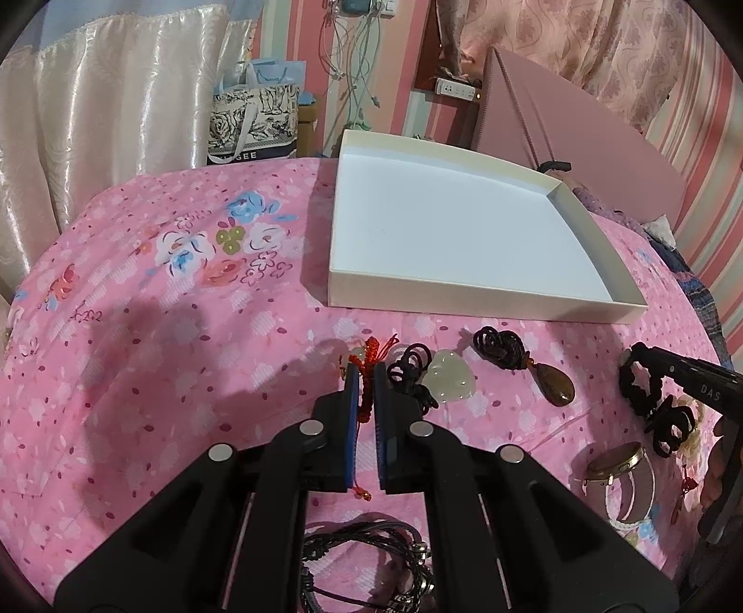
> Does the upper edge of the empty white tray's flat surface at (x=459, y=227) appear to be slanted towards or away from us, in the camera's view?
away
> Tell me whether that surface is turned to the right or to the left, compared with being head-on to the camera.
right
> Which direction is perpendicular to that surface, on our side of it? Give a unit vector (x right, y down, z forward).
x=0.16, y=-0.58, z=-0.80
